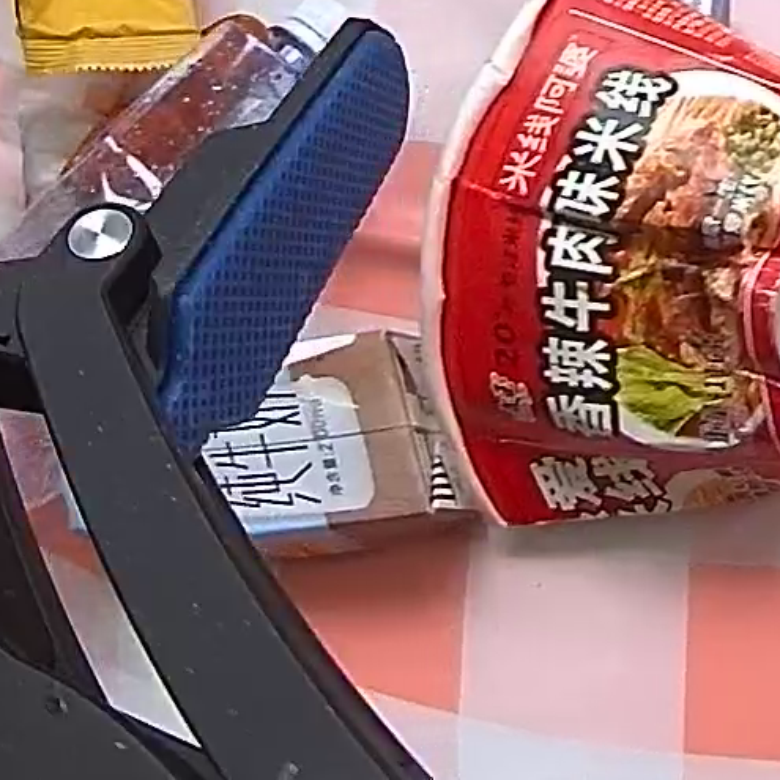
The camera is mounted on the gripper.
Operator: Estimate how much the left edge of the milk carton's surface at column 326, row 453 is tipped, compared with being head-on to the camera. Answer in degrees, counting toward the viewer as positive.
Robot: -32
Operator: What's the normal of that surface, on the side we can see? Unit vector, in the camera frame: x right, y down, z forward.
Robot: (-0.47, -0.03, -0.88)
